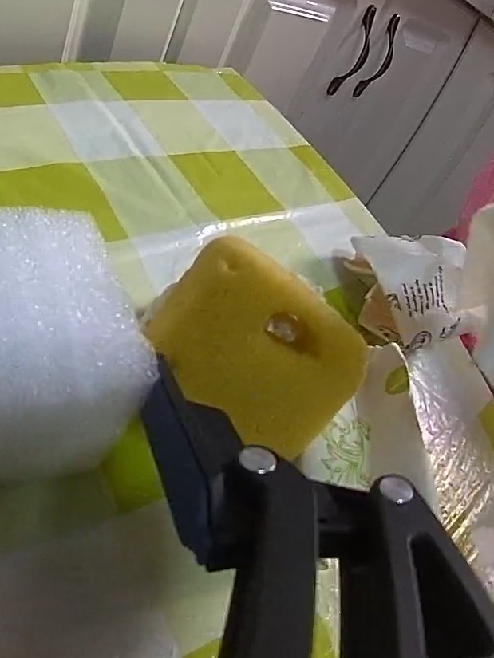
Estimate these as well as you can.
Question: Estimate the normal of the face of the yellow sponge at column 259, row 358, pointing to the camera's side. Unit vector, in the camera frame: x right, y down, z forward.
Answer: x=0.15, y=0.32, z=-0.94

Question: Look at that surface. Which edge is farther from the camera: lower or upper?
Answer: The lower edge.

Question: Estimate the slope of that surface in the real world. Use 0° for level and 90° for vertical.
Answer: 55 degrees.

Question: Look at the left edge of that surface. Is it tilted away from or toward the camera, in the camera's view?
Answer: Toward the camera.

